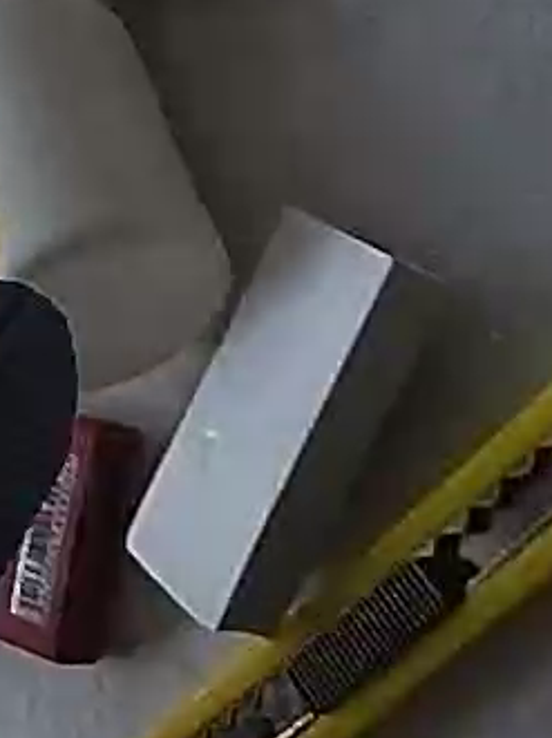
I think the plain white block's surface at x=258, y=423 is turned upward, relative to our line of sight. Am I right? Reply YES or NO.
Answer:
YES
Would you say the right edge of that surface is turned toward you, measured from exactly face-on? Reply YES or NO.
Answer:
YES
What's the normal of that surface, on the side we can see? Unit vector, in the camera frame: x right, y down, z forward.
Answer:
[-0.73, -0.27, -0.62]
